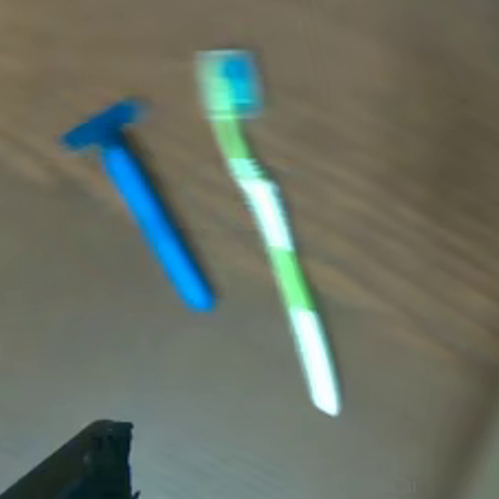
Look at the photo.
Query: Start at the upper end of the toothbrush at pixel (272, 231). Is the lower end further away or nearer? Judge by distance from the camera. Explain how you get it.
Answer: Ends: lower (337, 413); upper (208, 50)
Axis, upper to lower (right, down, forward): (0.32, 0.93, -0.20)
Result: nearer
